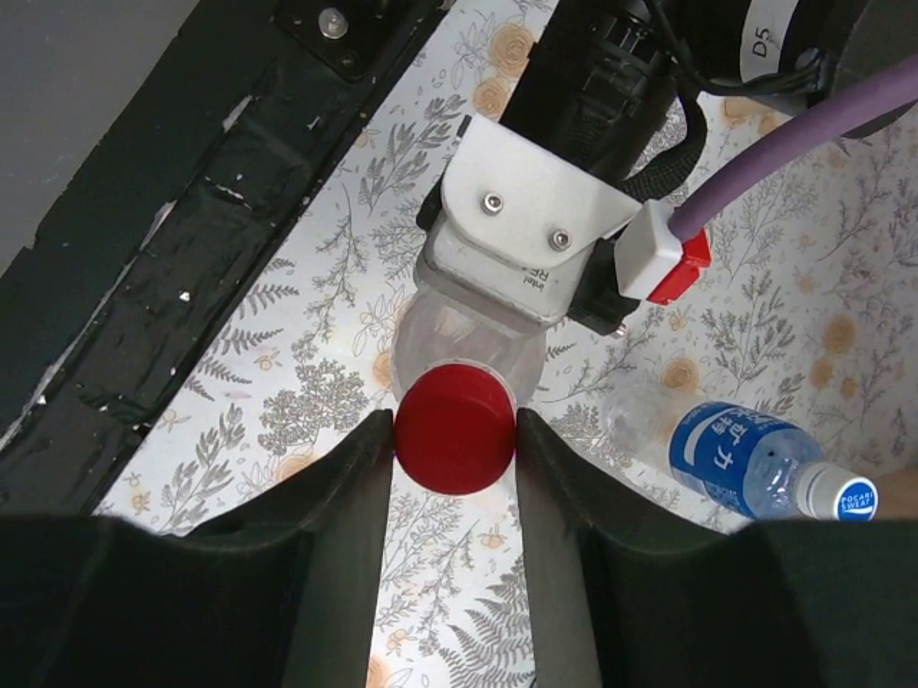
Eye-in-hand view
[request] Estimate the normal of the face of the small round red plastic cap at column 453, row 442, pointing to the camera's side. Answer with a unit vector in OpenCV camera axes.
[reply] x=-0.03, y=0.26, z=-0.97
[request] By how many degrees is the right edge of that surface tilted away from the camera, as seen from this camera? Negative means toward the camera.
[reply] -3
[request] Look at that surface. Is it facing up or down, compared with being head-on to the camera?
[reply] Down.
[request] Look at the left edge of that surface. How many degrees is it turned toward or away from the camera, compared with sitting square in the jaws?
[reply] 1° away.
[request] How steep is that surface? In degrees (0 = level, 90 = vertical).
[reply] 19°.
